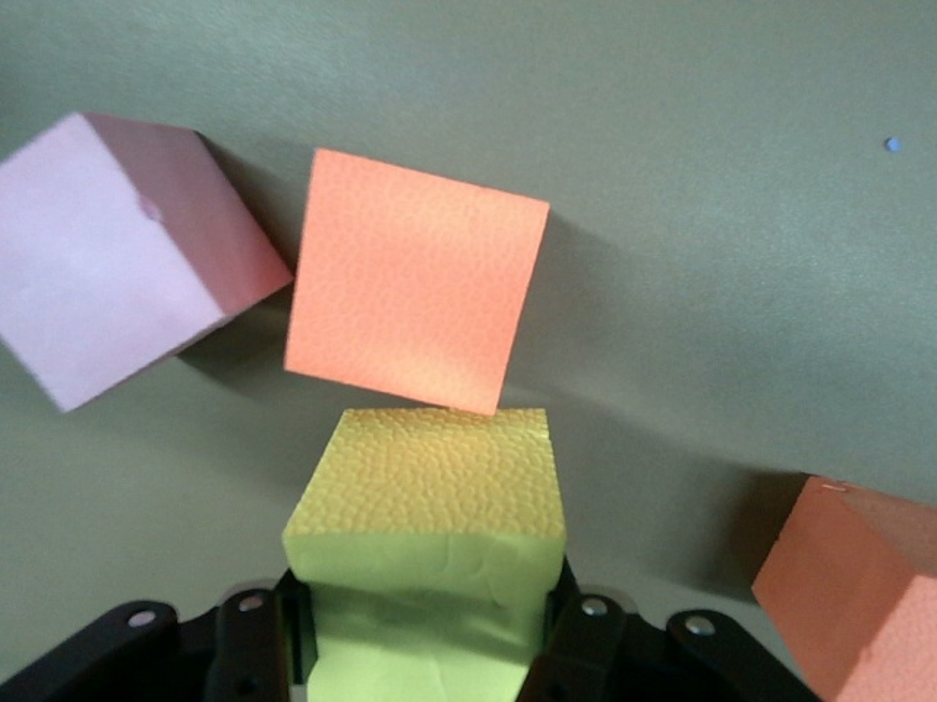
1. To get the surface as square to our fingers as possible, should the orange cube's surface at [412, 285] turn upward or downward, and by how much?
Turn it up by 12 deg
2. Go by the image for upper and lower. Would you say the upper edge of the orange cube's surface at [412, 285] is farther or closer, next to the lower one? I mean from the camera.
Closer
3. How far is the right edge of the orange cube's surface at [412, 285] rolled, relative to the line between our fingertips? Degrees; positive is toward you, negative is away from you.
2
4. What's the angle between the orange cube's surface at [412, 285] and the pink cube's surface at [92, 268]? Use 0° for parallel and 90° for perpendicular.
1 deg
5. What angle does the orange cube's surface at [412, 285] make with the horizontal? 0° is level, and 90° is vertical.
0 deg
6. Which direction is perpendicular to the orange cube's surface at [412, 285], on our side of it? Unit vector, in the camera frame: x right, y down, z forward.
(-0.04, 0.28, -0.96)
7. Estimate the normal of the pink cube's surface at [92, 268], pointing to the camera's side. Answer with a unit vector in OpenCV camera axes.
(-0.02, 0.27, -0.96)
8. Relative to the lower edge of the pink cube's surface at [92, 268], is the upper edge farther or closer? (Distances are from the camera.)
Closer
